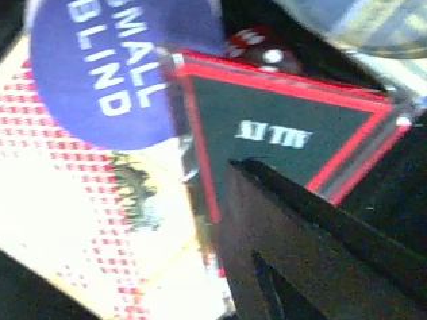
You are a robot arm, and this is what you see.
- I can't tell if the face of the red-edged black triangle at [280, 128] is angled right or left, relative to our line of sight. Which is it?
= right
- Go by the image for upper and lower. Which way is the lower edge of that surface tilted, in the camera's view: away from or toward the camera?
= away from the camera
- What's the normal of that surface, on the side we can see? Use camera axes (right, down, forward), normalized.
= [0.32, 0.54, -0.77]
